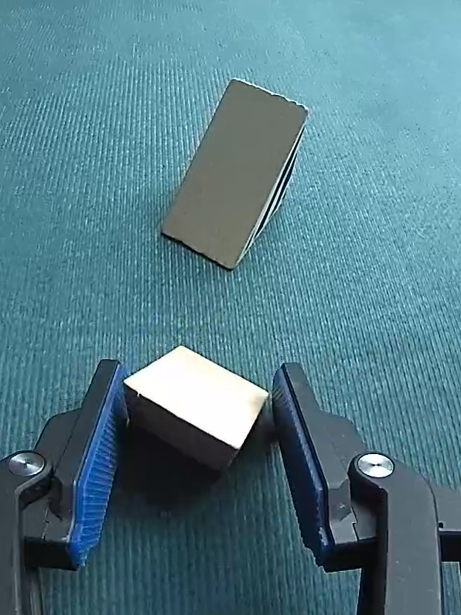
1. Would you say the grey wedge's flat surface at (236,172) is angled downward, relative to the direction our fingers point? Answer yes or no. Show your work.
Normal (right, down, forward): [-0.33, 0.10, -0.94]
Fingers: [-0.08, -0.38, 0.92]
Result: no
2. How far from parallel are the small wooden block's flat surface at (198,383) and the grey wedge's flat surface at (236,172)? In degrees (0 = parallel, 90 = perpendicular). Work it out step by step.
Normal (right, down, forward): [0.22, -0.84, -0.49]
Other normal: [-0.33, 0.10, -0.94]
Result: 72°
